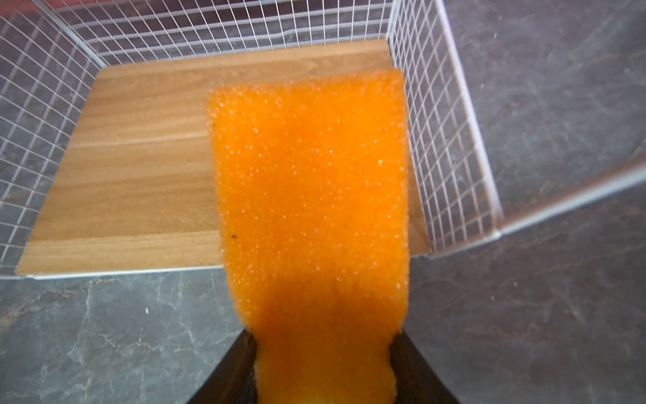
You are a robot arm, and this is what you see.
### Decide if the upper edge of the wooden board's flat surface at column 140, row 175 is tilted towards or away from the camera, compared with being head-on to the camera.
away

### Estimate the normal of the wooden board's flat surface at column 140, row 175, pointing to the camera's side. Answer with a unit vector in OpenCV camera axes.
(-0.05, -0.34, -0.94)

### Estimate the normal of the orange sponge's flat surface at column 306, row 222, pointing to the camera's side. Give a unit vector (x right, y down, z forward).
(-0.01, 0.10, -0.99)

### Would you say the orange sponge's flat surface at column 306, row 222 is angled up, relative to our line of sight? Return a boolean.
false

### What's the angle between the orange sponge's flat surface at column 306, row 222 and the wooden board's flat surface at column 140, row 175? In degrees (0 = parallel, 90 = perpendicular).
26°

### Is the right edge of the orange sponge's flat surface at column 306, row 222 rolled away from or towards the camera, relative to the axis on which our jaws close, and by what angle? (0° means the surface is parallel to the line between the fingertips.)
2° towards

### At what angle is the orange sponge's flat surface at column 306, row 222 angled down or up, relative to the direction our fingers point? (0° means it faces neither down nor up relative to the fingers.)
22° up

